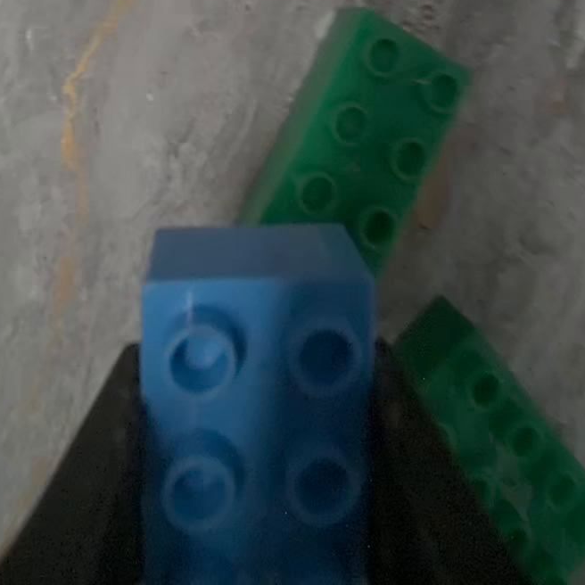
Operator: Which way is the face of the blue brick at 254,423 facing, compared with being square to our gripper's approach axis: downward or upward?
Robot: up
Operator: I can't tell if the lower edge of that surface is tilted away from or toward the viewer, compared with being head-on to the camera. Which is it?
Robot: away
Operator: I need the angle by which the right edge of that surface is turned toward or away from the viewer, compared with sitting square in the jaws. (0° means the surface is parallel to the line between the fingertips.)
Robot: away by 7°
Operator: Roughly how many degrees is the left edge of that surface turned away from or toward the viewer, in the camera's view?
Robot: toward by 7°
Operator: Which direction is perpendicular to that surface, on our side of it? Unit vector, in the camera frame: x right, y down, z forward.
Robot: x=0.16, y=0.34, z=-0.93
